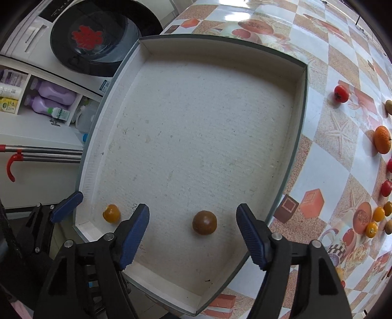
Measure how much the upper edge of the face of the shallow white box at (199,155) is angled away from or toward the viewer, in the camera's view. 6 degrees away
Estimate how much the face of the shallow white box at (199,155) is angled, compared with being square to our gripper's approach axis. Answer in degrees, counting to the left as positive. 17
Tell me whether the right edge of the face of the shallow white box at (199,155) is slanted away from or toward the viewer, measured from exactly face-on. toward
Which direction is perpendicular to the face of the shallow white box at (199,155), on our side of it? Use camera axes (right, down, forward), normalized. [-0.25, -0.07, -0.97]
